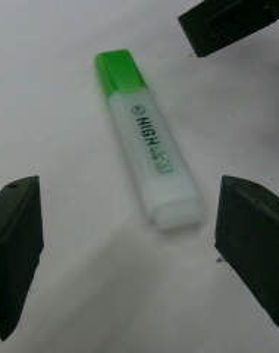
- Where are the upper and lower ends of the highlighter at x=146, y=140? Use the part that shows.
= x=108, y=49 and x=182, y=229
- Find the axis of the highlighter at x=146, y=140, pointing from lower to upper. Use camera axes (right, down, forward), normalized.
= (-0.29, -0.81, 0.51)
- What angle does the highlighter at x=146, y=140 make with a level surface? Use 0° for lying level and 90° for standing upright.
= 2°
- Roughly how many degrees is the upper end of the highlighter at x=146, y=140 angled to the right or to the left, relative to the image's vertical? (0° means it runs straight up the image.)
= 22° to the left
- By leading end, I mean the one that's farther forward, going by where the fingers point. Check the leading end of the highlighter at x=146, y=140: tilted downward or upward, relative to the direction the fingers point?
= Upward
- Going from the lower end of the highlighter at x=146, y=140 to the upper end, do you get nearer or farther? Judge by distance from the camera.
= Farther
